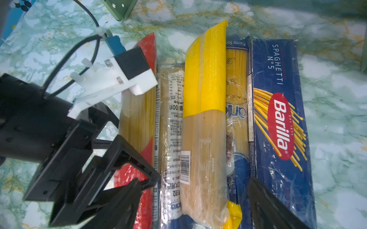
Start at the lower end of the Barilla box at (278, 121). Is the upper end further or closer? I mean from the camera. further
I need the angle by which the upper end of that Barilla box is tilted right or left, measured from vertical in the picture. 5 degrees left
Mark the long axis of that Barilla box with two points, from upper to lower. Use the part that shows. (271, 32) and (287, 222)
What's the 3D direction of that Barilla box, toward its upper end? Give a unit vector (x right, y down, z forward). (0.12, -0.96, 0.25)
